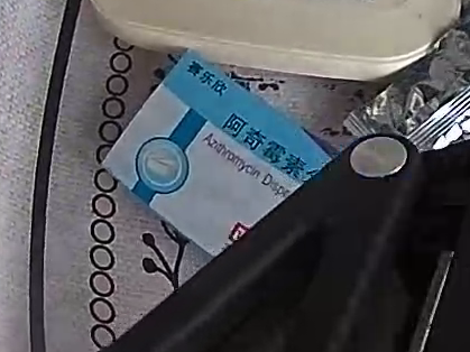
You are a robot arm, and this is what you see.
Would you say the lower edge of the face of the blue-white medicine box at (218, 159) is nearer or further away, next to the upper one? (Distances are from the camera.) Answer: nearer
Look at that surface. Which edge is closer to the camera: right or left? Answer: the right edge
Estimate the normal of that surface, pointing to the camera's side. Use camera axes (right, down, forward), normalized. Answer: (-0.23, -0.32, -0.92)
